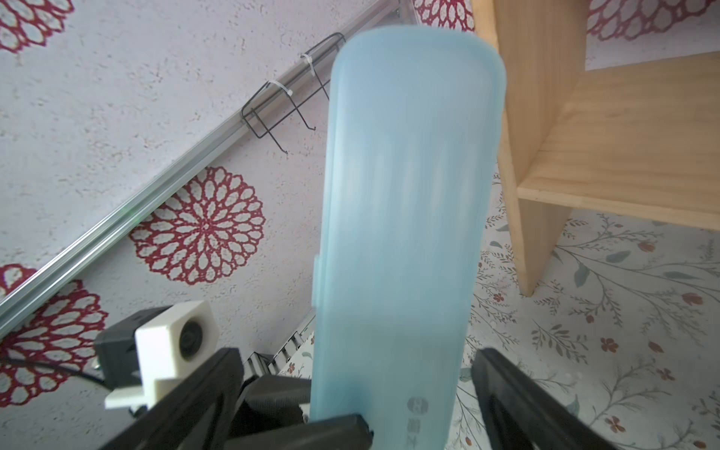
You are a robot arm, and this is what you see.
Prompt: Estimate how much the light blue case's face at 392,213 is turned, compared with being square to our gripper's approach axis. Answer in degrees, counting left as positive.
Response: 1

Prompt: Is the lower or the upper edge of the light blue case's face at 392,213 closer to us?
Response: upper

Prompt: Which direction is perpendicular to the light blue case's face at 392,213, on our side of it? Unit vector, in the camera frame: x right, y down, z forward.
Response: x=-0.02, y=0.20, z=-0.98

